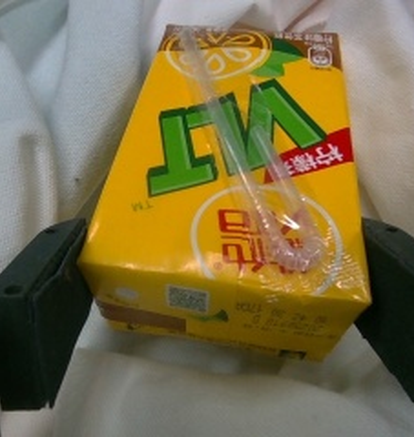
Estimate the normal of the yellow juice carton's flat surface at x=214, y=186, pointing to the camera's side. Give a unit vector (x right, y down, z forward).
(0.05, -0.55, -0.83)
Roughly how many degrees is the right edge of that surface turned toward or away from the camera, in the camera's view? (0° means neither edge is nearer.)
Away from the camera by 4°.
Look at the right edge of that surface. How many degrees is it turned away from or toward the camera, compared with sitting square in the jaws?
Toward the camera by 1°.
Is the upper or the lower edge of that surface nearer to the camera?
The lower edge.
